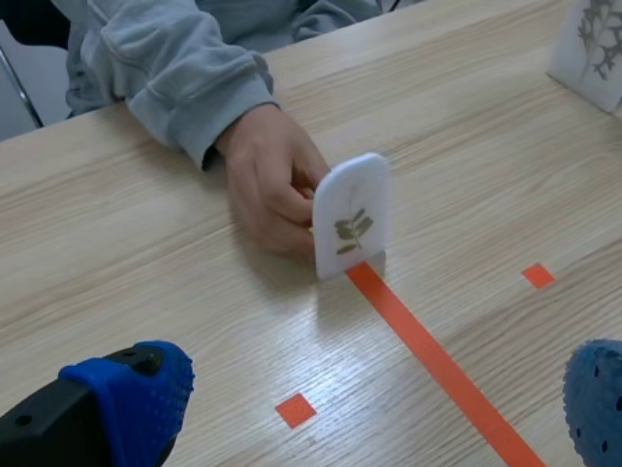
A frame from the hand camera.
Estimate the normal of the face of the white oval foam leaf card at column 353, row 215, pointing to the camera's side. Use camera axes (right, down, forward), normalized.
(0.51, 0.57, -0.65)

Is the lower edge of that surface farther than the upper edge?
Yes.

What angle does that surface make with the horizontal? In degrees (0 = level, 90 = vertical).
87°.

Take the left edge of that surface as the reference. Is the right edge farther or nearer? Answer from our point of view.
Farther.

